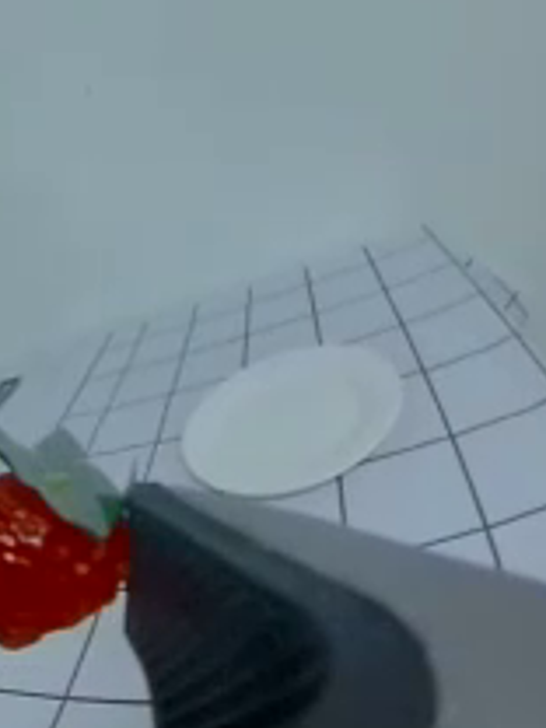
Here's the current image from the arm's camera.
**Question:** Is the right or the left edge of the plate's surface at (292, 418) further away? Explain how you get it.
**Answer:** Normal (right, down, forward): [-0.31, -0.78, -0.54]
Result: left

